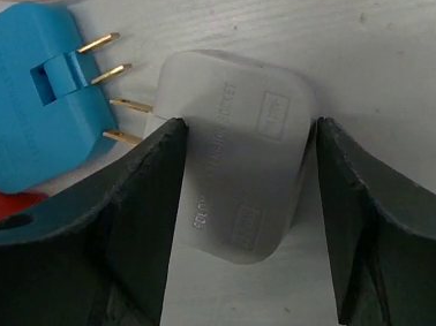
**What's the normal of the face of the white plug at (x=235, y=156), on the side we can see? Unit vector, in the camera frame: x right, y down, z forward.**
(-0.34, 0.25, -0.91)

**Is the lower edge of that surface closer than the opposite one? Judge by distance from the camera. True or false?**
False

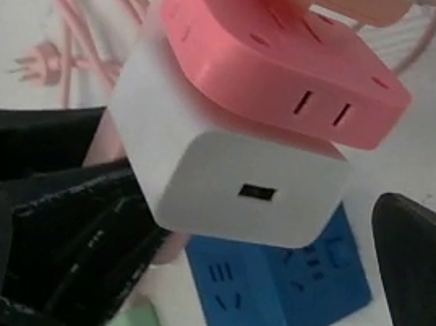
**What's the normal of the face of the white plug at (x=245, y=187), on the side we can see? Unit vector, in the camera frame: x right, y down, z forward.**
(0.28, 0.59, -0.75)

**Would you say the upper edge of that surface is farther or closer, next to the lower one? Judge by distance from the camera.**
Closer

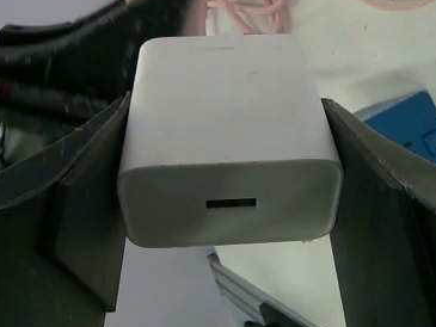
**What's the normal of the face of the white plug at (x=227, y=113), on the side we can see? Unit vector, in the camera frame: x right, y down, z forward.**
(-0.01, -0.72, -0.69)

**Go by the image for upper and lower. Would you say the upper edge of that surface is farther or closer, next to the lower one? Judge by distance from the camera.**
Farther

